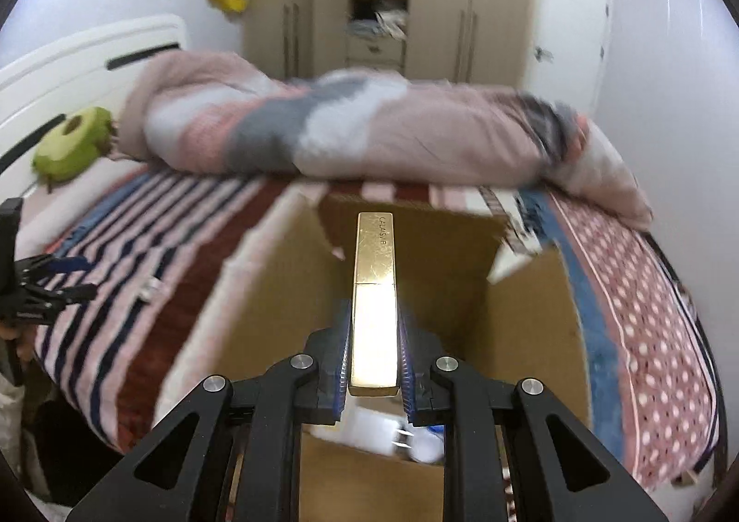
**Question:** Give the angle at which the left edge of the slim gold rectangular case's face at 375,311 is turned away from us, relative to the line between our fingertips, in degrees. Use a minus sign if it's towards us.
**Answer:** 2

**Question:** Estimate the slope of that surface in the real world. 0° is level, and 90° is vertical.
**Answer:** 4 degrees

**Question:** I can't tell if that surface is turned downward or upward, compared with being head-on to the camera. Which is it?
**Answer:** up

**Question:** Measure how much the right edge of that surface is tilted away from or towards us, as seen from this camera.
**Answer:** towards by 1 degree

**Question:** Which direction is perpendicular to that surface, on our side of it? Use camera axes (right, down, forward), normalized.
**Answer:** x=-0.04, y=-0.70, z=-0.72

